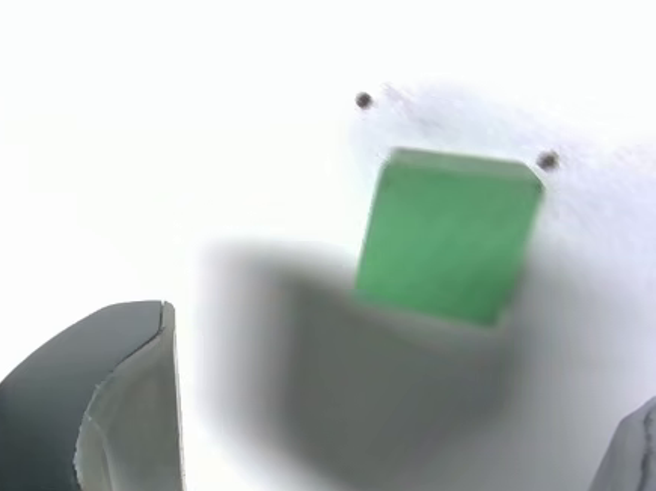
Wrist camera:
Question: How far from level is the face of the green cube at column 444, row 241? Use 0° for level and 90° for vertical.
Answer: 2 degrees

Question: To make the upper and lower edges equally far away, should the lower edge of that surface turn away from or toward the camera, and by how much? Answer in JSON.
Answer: {"turn": "toward", "degrees": 16}

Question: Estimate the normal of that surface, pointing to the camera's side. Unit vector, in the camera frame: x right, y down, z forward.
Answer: (-0.14, 0.27, -0.95)

